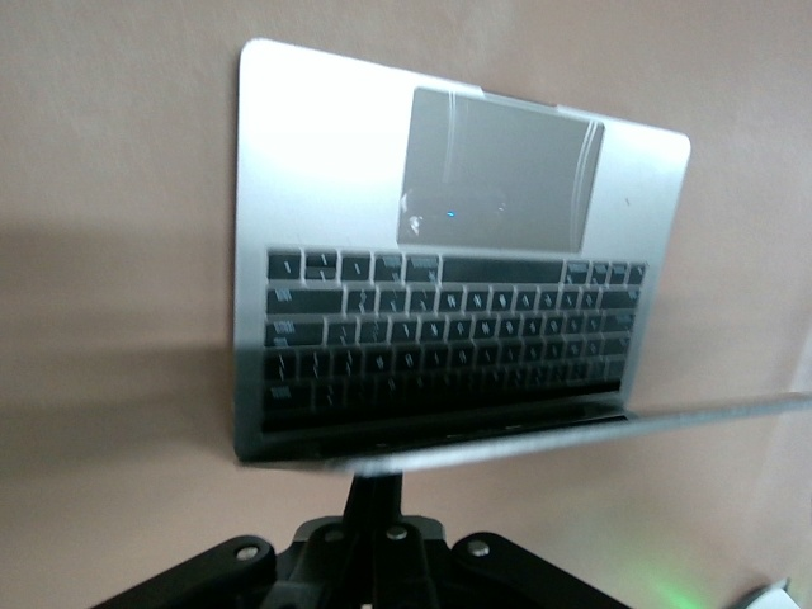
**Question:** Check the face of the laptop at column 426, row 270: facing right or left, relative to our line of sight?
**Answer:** Right

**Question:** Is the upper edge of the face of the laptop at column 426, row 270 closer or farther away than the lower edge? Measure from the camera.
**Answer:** Closer

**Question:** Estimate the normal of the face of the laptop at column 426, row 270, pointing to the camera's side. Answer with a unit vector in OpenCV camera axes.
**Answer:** [0.41, 0.27, -0.87]

